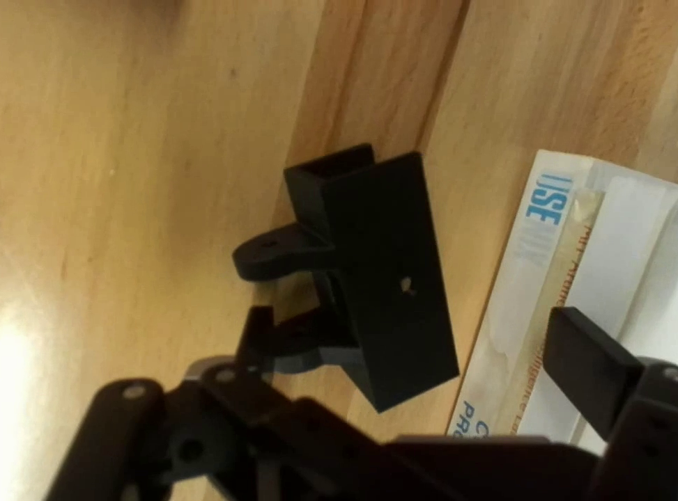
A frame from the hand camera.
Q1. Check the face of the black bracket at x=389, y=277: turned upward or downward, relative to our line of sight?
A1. downward

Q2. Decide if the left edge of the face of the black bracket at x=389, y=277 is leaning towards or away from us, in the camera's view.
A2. towards us

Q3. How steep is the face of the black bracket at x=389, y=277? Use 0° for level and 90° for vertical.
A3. 2 deg

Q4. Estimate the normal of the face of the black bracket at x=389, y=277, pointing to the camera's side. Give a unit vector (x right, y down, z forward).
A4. (0.32, 0.29, -0.90)

